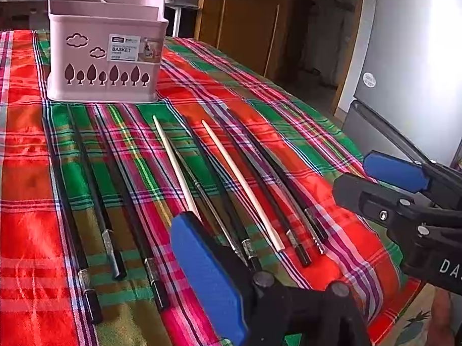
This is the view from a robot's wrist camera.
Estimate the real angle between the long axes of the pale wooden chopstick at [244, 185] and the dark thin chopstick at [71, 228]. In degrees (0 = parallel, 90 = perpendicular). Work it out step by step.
Ends: upper [202, 120]; lower [281, 251]
Axis, lower to upper (right, down, forward): [-0.42, -0.64, 0.65]
Other ends: upper [46, 131]; lower [96, 324]
Other axis, lower to upper: [-0.56, -0.61, 0.55]
Result: 10°
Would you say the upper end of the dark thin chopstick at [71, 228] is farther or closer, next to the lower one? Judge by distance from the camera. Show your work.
Ends: upper [46, 131]; lower [96, 324]
Axis, lower to upper (right, down, forward): [-0.56, -0.61, 0.55]
Result: Farther
